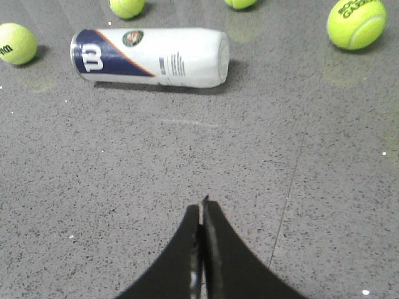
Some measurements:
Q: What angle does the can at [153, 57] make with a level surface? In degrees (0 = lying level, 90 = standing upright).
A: 2°
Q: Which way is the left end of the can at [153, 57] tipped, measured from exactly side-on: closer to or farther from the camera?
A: farther from the camera
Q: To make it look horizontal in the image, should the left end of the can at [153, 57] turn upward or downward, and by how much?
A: turn it 3° downward
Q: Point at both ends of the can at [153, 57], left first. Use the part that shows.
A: [70, 53] and [229, 61]
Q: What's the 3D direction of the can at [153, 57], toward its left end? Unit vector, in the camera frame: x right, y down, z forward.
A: x=-0.95, y=-0.13, z=0.30
